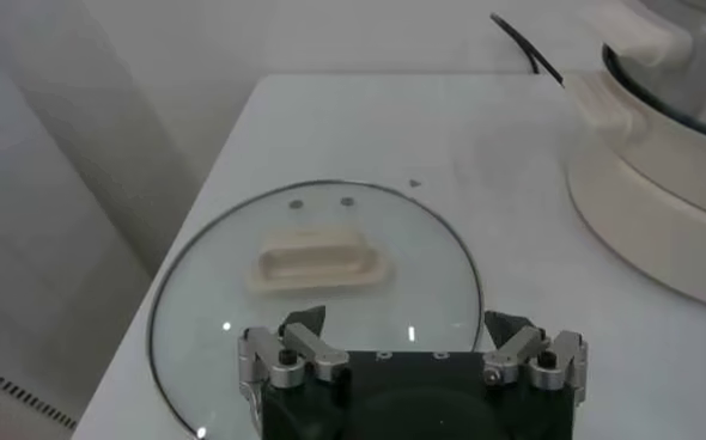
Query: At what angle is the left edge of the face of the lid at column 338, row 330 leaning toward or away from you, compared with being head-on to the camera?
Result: 6° away
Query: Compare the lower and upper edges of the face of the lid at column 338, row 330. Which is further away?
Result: Upper
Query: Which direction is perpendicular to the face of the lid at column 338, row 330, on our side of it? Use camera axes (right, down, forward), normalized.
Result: x=-0.05, y=-0.68, z=-0.73
